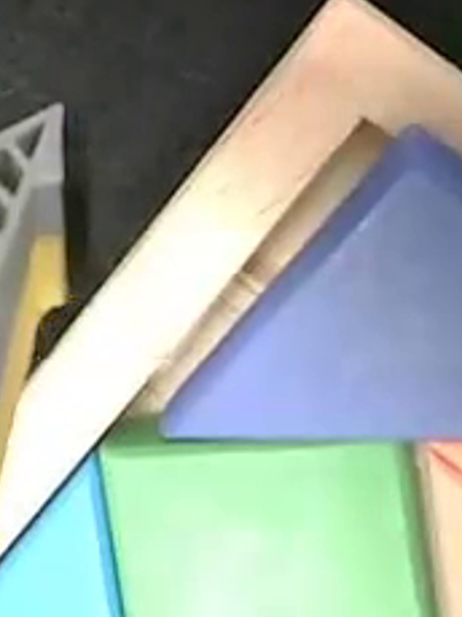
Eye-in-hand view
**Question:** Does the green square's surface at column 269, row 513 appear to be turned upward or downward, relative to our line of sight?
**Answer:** Down

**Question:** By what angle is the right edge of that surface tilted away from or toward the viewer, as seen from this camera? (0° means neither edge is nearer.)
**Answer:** Toward by 5°

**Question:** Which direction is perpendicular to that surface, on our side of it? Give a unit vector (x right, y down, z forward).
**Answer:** x=-0.09, y=0.44, z=-0.89

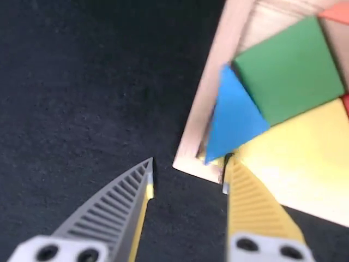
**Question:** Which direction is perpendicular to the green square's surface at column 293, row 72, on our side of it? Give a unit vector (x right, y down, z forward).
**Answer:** x=-0.11, y=0.33, z=-0.94

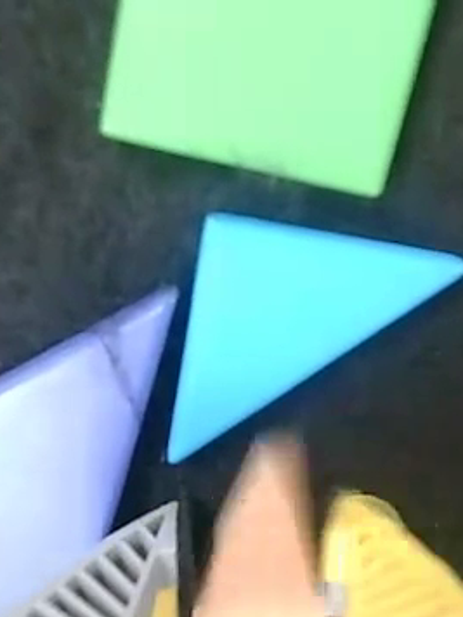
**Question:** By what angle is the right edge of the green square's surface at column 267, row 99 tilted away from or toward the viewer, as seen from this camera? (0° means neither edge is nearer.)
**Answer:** Away by 3°

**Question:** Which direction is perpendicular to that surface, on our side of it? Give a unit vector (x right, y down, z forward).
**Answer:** x=0.01, y=0.19, z=-0.98

